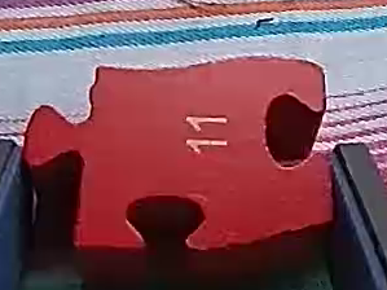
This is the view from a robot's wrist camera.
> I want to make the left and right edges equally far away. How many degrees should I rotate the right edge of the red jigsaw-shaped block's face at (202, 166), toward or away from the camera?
Turn it 3° toward the camera.
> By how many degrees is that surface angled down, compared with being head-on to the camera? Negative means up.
-30
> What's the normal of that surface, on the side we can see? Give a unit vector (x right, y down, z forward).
(0.04, -0.53, -0.85)
